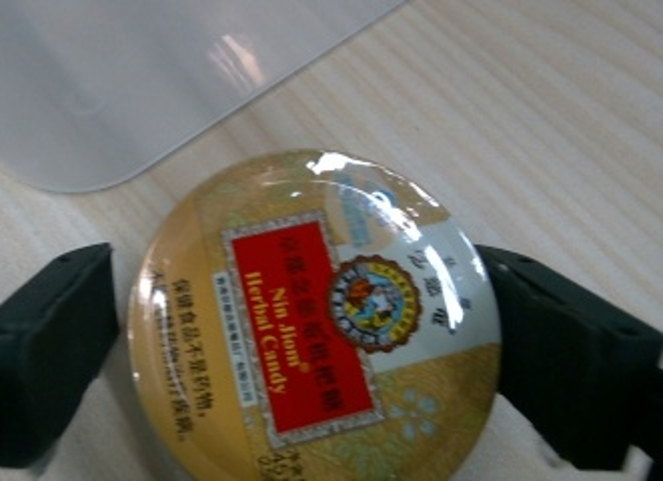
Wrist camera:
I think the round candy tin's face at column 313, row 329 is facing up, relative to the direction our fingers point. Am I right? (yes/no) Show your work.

Normal (right, down, forward): [0.19, -0.24, -0.95]
Fingers: [-0.18, -0.31, 0.93]
Result: yes

